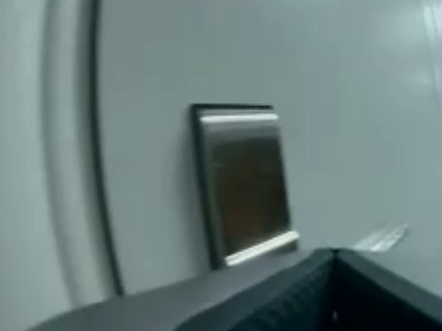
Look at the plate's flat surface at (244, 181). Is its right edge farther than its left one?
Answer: Yes
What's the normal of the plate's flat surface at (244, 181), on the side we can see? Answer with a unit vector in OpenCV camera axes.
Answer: x=0.51, y=-0.05, z=-0.86
